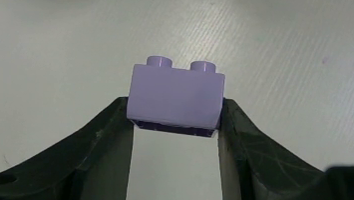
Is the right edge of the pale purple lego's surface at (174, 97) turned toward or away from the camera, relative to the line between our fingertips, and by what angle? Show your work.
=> Normal (right, down, forward): x=-0.02, y=-0.04, z=-1.00
Line between the fingertips: x=1.00, y=0.00, z=-0.04
Result: Away by 1°
